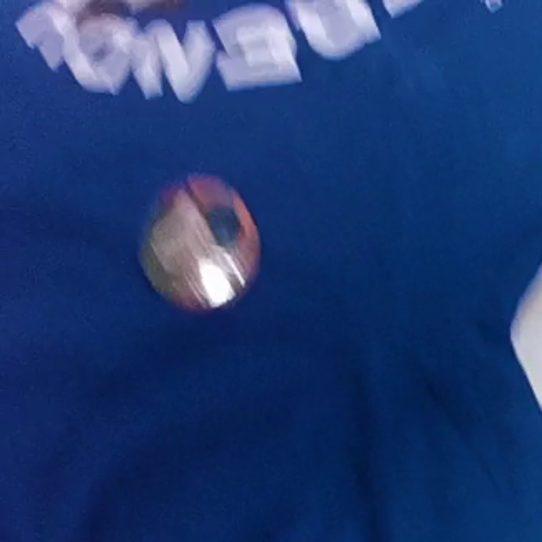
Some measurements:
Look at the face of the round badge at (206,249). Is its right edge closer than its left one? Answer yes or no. yes
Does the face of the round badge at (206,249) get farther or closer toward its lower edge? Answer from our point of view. closer
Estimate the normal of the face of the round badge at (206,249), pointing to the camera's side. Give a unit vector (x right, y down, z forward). (-0.12, -0.12, -0.99)
